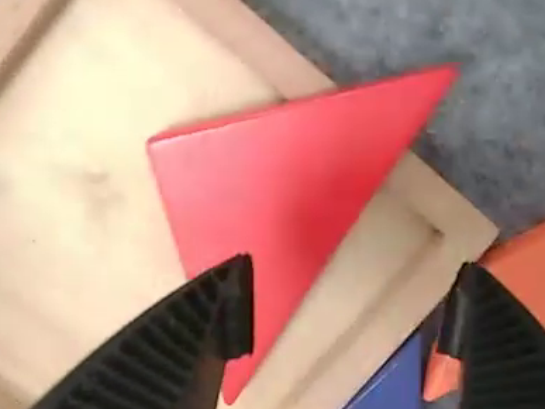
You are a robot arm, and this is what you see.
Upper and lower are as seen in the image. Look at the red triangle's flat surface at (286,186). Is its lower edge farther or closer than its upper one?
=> farther
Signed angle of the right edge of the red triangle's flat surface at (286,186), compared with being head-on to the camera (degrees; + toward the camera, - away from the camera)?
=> 0
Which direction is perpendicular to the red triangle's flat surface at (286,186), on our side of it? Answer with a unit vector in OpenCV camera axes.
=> x=-0.01, y=0.27, z=-0.96
